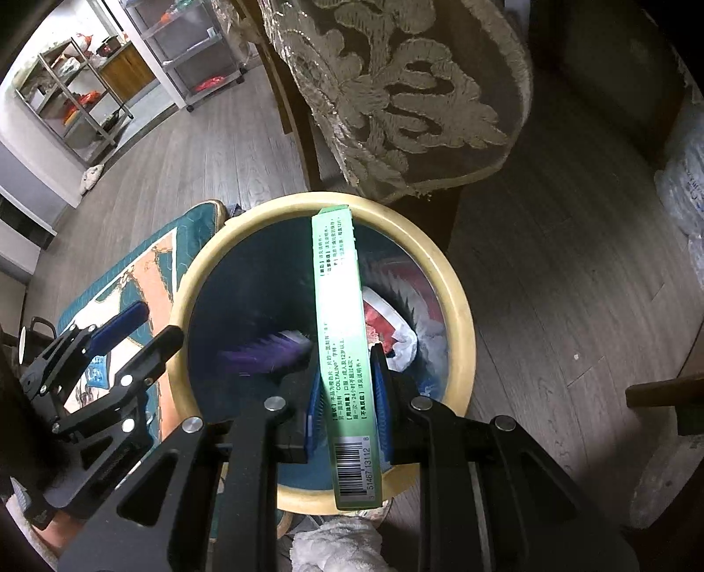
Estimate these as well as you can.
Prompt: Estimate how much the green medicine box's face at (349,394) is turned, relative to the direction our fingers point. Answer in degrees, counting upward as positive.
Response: 36

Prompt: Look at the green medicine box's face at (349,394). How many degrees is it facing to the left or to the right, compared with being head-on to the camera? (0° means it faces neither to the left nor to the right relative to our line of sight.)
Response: 11° left.

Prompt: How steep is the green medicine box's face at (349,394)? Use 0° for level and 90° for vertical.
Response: 1°.

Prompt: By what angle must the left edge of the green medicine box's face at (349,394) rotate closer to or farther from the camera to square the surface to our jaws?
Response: Turn it 12° closer to the camera.

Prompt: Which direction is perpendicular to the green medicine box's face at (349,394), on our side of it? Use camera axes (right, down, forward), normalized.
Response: x=-0.19, y=-0.37, z=-0.91

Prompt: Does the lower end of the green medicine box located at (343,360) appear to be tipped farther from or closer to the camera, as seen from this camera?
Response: Closer.

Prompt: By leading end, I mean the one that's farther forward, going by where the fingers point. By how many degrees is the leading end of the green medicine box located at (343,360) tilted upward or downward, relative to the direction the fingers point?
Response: 54° up.

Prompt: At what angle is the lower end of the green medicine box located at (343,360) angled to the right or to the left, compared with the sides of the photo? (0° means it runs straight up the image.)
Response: 6° right.

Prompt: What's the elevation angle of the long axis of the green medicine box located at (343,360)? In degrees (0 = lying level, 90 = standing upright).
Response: 0°.

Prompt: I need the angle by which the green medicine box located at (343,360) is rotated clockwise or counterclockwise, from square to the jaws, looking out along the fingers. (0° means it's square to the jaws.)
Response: 7° CCW.

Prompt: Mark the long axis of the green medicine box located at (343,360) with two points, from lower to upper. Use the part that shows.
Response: (360,510) and (329,206)

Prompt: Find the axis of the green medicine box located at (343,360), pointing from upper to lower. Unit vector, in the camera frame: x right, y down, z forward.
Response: x=0.10, y=0.93, z=-0.37

